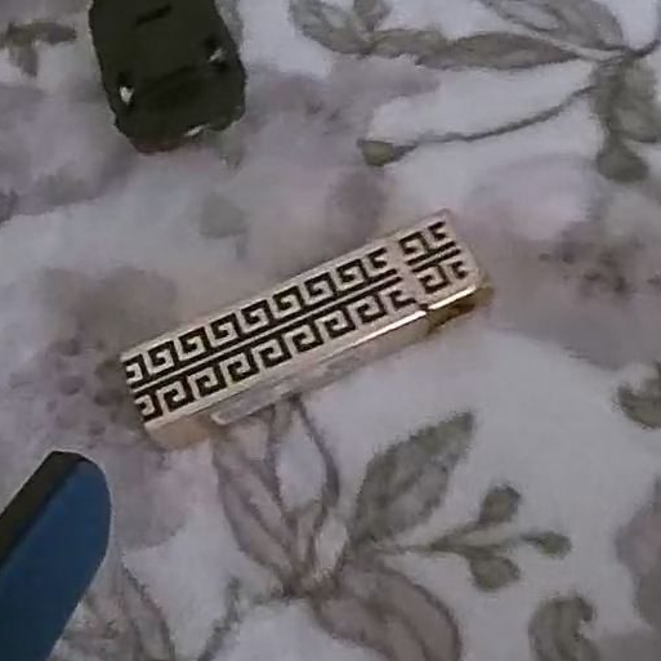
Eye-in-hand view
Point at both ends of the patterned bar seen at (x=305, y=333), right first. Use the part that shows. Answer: (x=474, y=254) and (x=136, y=411)
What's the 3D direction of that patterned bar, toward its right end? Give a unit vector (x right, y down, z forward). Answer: x=0.90, y=-0.42, z=0.05
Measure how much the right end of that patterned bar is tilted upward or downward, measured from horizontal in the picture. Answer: Upward by 25 degrees.
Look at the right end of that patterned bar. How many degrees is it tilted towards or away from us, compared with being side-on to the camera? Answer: Away from us by 1 degree.
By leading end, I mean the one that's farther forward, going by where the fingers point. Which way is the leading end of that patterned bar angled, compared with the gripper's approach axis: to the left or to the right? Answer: To the right.
